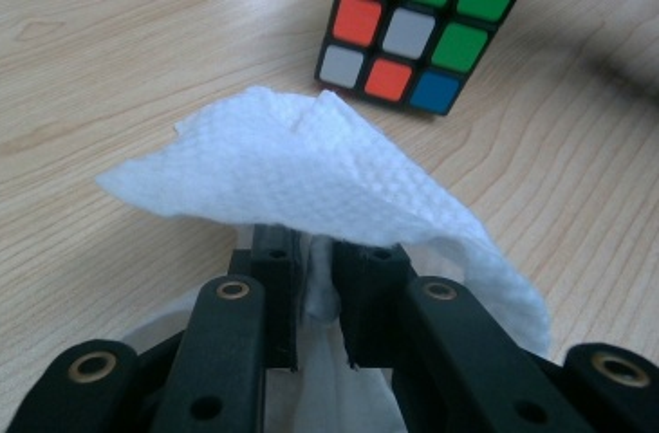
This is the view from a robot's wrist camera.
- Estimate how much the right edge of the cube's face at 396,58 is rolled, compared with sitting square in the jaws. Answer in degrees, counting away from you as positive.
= -17
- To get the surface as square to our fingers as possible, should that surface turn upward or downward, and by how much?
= turn it up by 31 deg
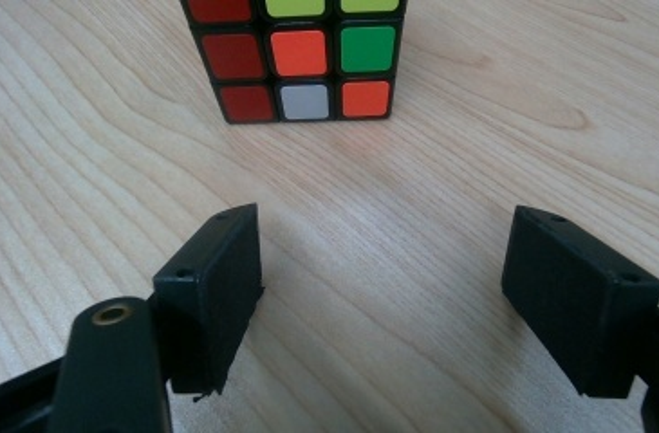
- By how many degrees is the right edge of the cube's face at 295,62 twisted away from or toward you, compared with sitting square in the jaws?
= away by 2 deg
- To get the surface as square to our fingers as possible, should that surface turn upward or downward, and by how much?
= turn it up by 42 deg
